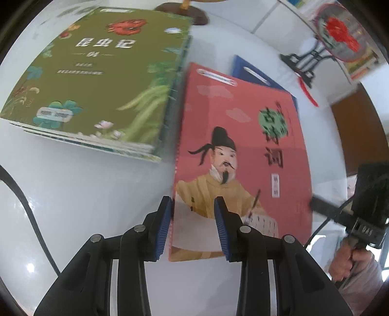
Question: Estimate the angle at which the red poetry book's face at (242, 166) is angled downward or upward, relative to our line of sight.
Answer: Up by 15 degrees

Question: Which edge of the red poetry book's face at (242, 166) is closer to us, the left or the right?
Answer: Left

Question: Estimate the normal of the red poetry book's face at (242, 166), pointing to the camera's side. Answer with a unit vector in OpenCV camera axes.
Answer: (0.27, -0.27, -0.92)

